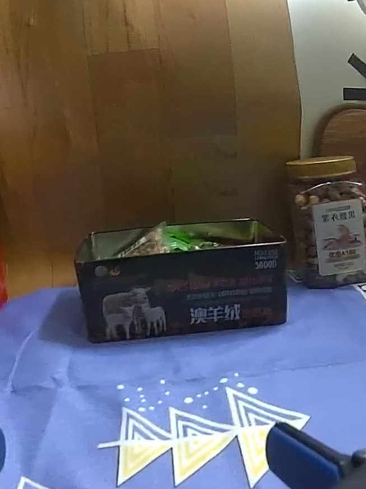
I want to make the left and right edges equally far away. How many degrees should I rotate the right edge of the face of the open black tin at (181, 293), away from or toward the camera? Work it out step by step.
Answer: Normal (right, down, forward): [0.11, 0.24, -0.97]
Result: Turn it 6° toward the camera.
